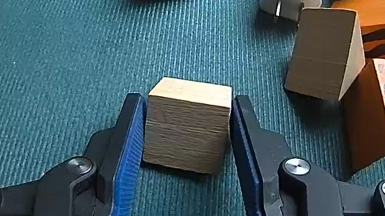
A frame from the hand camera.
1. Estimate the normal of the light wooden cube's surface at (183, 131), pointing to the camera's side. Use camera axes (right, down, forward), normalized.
[-0.14, 0.33, -0.93]
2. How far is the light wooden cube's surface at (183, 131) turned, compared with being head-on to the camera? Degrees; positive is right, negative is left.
-11
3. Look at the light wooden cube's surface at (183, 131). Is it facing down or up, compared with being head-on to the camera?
Down
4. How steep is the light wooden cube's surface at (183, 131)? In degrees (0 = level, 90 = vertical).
46 degrees
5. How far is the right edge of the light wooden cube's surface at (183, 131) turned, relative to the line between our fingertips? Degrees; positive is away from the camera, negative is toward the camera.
-10
